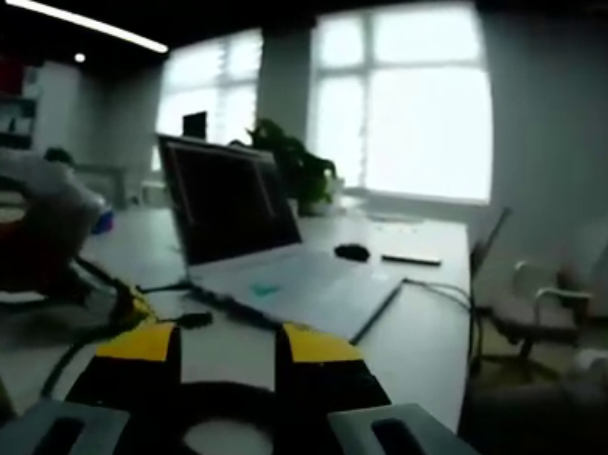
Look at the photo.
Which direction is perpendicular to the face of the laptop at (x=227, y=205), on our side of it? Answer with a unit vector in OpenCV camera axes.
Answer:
(0.83, -0.33, -0.45)
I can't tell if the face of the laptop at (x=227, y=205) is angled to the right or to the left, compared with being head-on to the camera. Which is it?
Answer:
Right
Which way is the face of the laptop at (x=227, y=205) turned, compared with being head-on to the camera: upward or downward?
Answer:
Up
